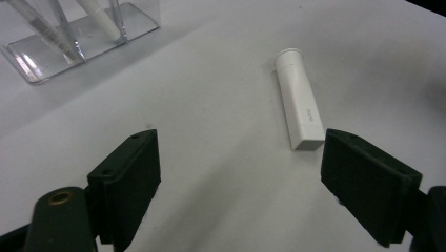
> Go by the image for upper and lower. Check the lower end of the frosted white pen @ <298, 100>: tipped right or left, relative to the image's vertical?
right
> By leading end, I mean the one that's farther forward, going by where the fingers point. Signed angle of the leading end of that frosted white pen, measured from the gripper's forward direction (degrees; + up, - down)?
44
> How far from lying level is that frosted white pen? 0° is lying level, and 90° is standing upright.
4°
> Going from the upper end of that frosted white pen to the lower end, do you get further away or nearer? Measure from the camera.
nearer
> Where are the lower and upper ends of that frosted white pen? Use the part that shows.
<309, 150> and <286, 49>
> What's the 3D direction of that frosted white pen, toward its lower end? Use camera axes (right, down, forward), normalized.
(0.03, 0.87, -0.48)
